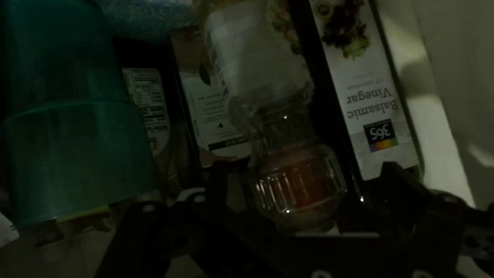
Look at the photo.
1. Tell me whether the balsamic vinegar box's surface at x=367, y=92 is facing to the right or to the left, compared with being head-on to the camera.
To the right.
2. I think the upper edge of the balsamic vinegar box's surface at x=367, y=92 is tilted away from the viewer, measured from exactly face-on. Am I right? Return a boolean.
True
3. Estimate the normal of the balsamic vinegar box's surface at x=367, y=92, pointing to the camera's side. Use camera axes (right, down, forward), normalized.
[0.08, -0.11, -0.99]
